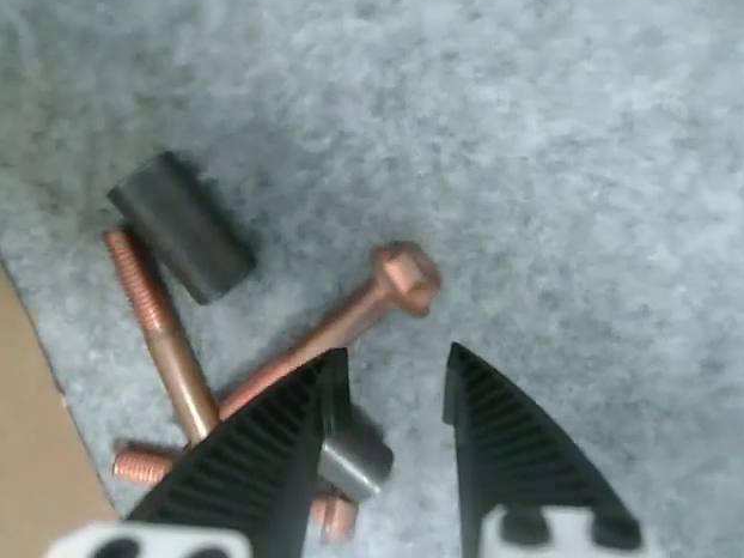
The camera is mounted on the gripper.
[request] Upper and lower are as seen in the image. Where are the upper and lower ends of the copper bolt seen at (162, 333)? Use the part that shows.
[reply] (116, 228) and (207, 436)
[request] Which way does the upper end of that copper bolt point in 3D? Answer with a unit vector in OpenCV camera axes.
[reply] (-0.28, -0.92, -0.29)
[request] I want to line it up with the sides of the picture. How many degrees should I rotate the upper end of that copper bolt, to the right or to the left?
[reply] turn it 24° right
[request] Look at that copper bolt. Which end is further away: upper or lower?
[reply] lower
